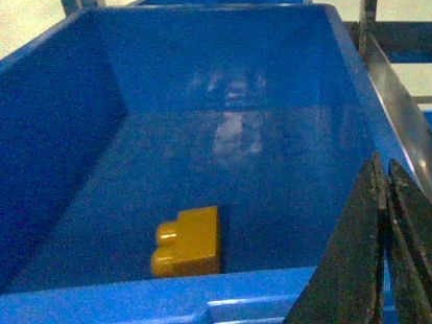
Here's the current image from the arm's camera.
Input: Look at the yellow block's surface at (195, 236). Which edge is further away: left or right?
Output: The left edge
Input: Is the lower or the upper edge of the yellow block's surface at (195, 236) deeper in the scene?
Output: The upper edge
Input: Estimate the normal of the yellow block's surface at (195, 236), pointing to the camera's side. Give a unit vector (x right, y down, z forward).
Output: (-0.18, -0.76, -0.62)
